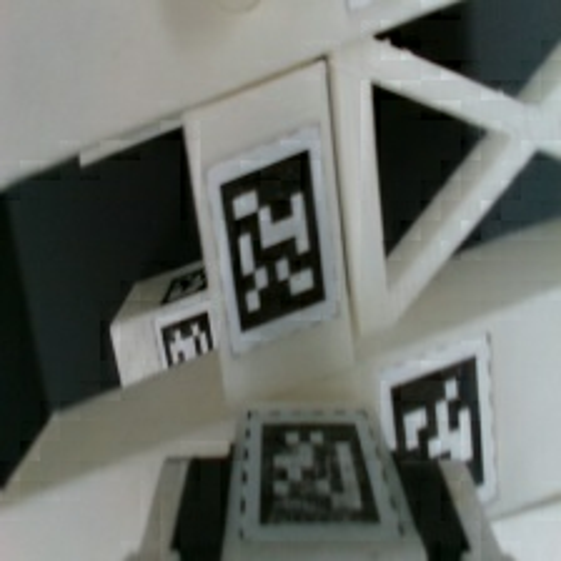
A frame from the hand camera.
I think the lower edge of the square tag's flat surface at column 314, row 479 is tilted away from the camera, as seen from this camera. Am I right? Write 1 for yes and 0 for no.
0
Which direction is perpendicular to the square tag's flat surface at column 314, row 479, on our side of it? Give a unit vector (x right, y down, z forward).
x=0.01, y=-0.96, z=-0.27
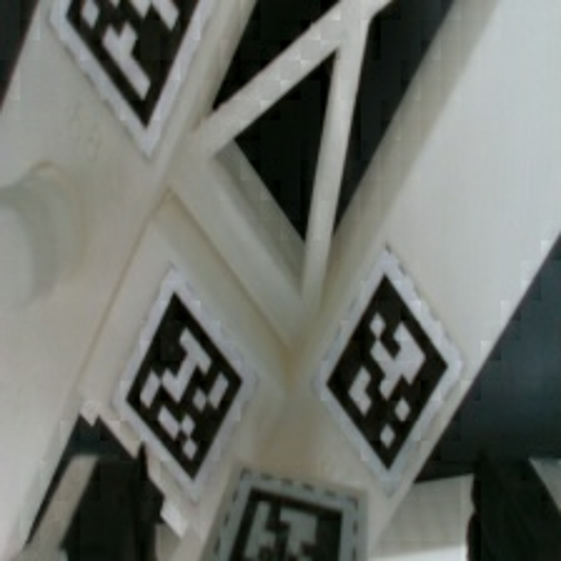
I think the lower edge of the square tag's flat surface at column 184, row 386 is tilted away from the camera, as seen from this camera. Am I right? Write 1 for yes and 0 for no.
1
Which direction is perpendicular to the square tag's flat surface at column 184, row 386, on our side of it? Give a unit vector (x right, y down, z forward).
x=0.00, y=0.29, z=-0.96
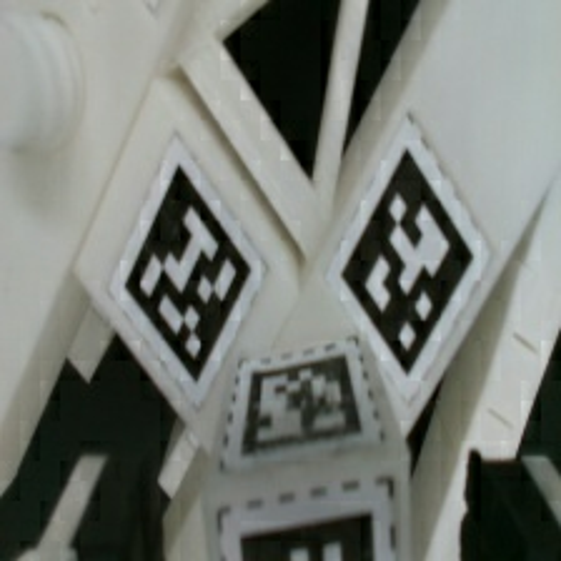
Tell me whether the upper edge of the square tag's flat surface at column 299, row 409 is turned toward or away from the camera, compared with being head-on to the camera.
away
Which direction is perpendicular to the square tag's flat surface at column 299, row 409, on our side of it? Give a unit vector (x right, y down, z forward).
x=-0.12, y=-0.97, z=-0.23
